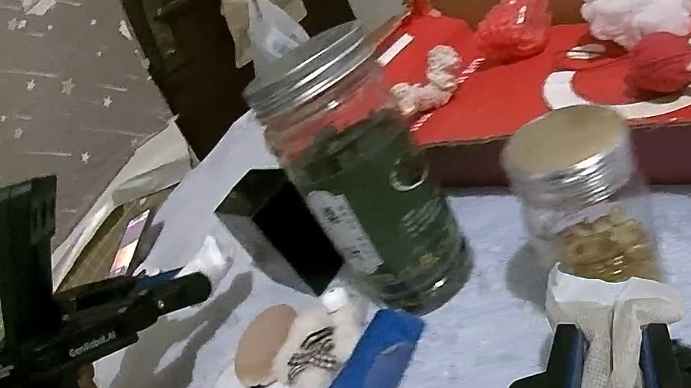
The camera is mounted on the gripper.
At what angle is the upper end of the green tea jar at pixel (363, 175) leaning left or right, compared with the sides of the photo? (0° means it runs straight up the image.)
28 degrees left

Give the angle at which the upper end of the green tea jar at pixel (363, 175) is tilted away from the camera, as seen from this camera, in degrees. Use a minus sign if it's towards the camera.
-24

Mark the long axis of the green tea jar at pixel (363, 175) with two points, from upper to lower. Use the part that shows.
(300, 39) and (440, 305)

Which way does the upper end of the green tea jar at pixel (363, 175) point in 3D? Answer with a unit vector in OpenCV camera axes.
(-0.48, -0.79, -0.37)

